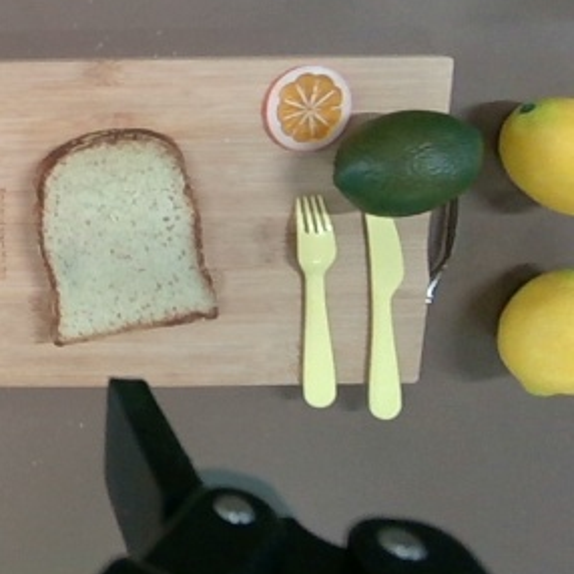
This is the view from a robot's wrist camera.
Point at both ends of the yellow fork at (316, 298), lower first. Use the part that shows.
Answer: (318, 406) and (313, 195)
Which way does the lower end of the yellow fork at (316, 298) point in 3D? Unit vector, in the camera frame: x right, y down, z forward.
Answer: x=-0.01, y=0.89, z=0.46
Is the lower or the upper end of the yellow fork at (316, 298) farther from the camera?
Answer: lower
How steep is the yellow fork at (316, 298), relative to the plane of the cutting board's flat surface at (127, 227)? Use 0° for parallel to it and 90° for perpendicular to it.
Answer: 3°
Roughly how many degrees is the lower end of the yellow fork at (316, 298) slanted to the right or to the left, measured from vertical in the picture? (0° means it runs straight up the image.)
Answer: 1° right
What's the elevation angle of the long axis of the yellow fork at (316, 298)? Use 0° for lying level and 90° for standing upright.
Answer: 3°
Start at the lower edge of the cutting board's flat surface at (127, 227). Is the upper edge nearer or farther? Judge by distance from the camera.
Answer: nearer
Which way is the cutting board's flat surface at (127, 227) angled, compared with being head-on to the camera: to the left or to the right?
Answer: right
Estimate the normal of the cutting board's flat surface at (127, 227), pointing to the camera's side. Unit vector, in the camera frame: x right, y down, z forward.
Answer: x=0.36, y=0.39, z=-0.85
